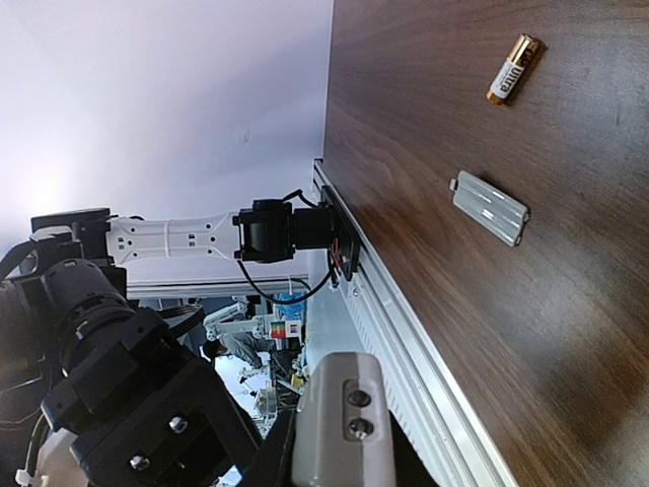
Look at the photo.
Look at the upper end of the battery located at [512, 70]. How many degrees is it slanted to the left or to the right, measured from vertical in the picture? 31 degrees right.
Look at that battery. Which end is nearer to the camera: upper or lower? Upper.
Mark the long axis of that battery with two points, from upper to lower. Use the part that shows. [532, 37] and [492, 102]
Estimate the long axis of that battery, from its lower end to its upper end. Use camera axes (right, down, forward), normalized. [0.19, -0.50, -0.84]
